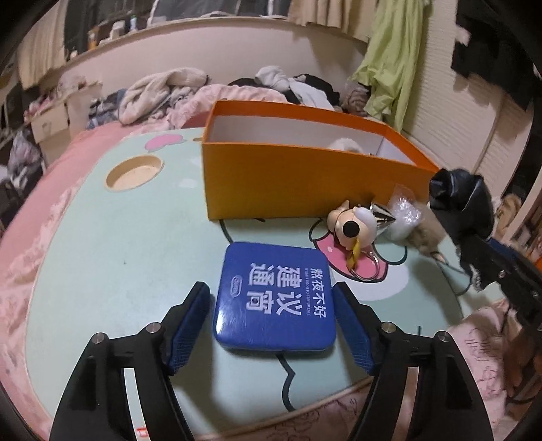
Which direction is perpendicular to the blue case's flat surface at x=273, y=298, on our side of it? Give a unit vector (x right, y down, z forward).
[0.11, -0.69, -0.72]
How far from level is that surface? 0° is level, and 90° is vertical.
2°
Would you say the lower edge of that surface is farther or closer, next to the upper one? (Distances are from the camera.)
closer
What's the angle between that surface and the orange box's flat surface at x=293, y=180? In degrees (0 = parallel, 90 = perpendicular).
89°
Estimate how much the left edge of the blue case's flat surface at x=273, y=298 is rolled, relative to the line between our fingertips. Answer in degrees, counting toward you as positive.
6
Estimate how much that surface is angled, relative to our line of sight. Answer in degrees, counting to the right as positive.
8
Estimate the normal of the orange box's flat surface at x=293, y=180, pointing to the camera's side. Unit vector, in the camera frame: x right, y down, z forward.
[0.13, 0.72, -0.68]
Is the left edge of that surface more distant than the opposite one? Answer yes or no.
no
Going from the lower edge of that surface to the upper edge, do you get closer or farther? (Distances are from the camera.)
closer
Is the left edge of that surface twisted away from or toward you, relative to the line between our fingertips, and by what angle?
7° toward me
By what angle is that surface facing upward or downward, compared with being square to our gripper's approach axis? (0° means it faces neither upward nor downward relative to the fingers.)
34° downward
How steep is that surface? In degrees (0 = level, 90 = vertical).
89°
